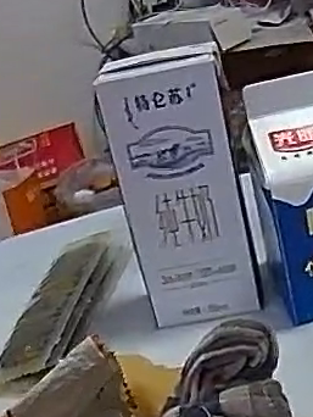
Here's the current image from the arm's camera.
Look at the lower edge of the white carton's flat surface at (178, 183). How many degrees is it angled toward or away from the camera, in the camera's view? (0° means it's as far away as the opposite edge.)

22 degrees away

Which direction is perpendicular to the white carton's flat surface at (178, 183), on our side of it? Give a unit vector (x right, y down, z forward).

(-0.07, 0.40, -0.91)

